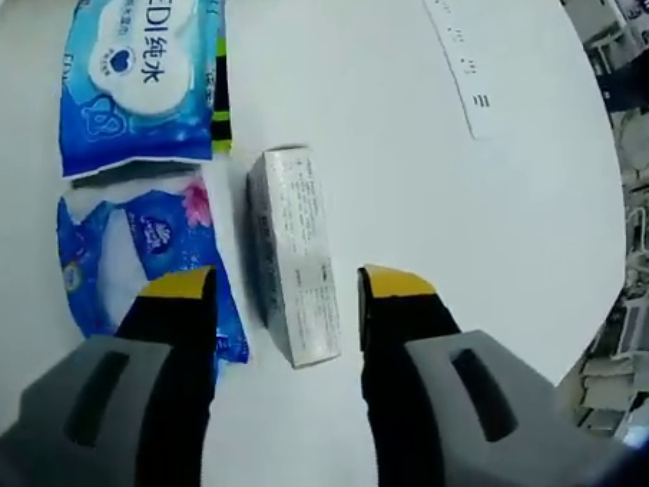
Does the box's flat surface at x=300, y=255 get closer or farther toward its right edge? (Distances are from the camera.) Farther.
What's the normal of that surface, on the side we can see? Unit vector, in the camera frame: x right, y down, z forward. x=0.38, y=0.04, z=-0.93
